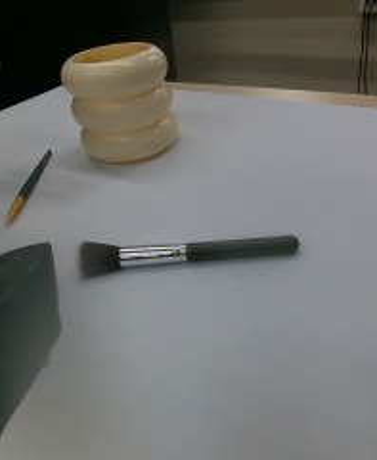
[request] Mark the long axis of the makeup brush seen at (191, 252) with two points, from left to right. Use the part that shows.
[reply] (80, 259) and (297, 244)
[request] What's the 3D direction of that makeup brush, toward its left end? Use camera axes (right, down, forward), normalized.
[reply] x=-0.99, y=0.07, z=0.14
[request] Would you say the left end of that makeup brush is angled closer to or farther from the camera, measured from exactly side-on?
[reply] Farther from the camera.
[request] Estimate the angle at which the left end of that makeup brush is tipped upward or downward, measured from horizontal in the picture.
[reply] Downward by 4°.
